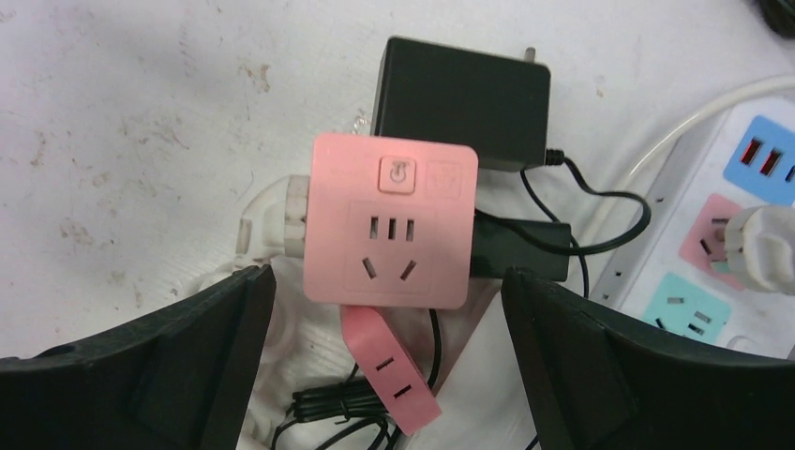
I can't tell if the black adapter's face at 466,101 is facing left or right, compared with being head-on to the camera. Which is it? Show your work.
Normal (right, down, forward): x=0.17, y=-0.04, z=-0.98
Result: right

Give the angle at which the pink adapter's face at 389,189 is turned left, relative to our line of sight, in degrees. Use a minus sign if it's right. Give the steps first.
Normal (right, down, forward): x=0.13, y=0.01, z=-0.99
Result: -6

